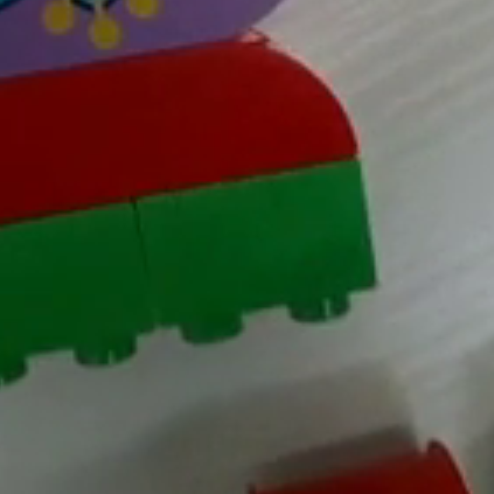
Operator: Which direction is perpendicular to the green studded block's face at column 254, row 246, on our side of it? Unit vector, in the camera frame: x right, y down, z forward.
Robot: (0.11, 0.29, -0.95)
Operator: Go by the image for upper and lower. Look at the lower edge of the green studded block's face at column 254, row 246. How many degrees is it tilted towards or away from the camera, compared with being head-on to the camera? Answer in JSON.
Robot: {"direction": "away", "degrees": 17}
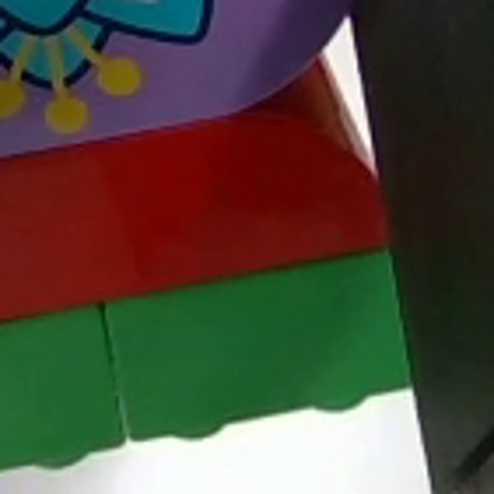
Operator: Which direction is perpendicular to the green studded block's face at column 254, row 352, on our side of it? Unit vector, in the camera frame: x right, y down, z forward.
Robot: (0.14, 0.65, -0.75)
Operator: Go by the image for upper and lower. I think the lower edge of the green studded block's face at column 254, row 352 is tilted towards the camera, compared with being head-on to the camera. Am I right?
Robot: Nope
